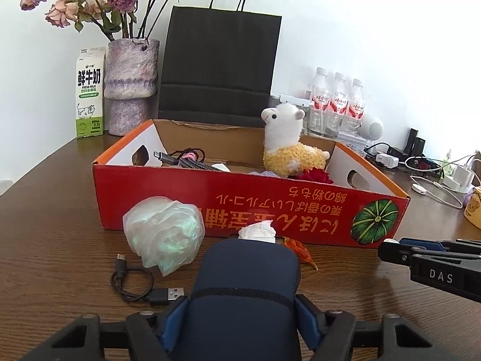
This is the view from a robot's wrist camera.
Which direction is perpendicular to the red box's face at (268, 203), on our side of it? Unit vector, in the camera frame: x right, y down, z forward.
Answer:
[0.06, 0.43, -0.90]
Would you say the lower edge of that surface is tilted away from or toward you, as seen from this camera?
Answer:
Away
